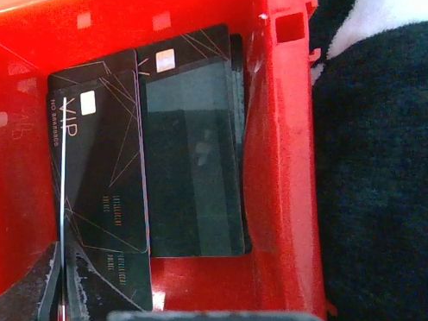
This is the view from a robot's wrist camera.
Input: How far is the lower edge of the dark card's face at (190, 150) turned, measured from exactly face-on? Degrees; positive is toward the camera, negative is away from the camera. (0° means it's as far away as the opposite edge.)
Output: 4
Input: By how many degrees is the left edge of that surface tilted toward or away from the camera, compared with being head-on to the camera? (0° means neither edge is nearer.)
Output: 10° away from the camera
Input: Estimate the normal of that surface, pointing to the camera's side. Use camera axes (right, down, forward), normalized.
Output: (-0.12, -0.04, -0.99)
